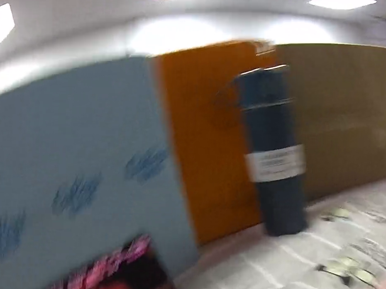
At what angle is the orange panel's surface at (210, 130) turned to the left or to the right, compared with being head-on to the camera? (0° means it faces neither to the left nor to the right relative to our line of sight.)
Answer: Right by 14 degrees.
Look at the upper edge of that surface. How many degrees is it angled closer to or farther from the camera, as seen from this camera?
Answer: 0 degrees.
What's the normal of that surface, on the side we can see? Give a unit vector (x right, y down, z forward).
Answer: (0.19, 0.03, -0.98)
